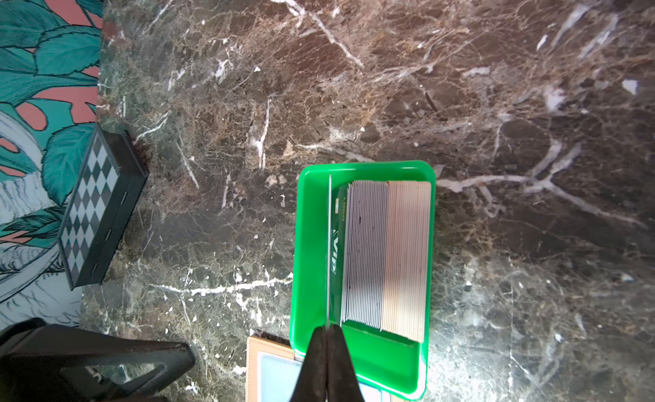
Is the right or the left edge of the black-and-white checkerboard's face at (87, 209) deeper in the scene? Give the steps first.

Normal (right, down, forward): [-0.46, -0.07, -0.88]
Result: The left edge.

